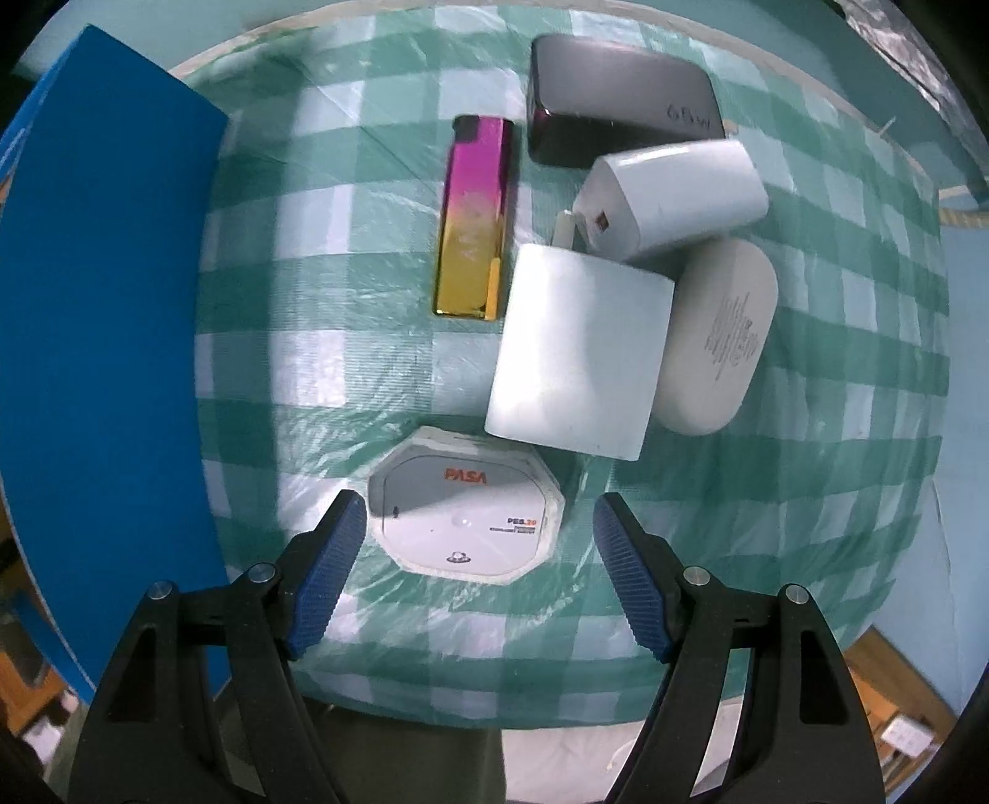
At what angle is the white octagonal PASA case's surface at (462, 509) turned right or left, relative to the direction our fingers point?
Left by 3 deg.
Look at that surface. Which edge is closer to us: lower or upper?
The upper edge.
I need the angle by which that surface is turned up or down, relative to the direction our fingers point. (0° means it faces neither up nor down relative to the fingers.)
Up by 6 deg.
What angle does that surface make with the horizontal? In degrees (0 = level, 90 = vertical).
0 deg.
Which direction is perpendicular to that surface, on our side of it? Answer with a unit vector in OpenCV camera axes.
(-0.02, 0.15, -0.99)
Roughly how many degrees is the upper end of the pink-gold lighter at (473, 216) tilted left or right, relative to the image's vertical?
Right by 5 deg.
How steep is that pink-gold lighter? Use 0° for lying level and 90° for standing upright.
1 deg.
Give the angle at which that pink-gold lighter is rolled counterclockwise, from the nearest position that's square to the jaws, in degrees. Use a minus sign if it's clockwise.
-4
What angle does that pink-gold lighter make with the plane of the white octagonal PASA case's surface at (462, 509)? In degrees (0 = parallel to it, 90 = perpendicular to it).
1 deg.
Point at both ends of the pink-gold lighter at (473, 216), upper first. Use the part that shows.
(481, 115) and (465, 318)
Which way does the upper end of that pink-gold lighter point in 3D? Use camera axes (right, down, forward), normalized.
(0.08, -0.98, -0.17)
